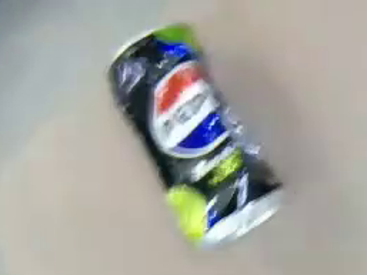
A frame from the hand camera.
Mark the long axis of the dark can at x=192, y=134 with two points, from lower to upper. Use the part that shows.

x=247, y=233 and x=139, y=36

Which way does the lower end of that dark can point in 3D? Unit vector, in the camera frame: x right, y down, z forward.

x=0.46, y=0.82, z=-0.33

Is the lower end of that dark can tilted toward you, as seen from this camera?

yes

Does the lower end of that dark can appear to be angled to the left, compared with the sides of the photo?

no

